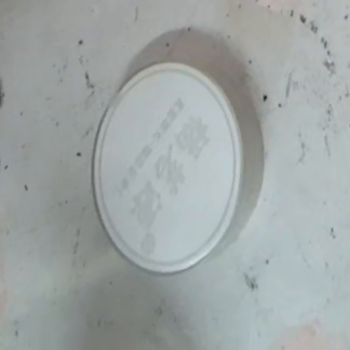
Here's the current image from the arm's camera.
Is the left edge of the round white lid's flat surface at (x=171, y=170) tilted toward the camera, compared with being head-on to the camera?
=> No.
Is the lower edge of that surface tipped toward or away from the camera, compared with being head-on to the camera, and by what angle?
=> Away from the camera by 8 degrees.
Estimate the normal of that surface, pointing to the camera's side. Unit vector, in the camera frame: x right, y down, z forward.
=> x=-0.54, y=0.12, z=-0.84
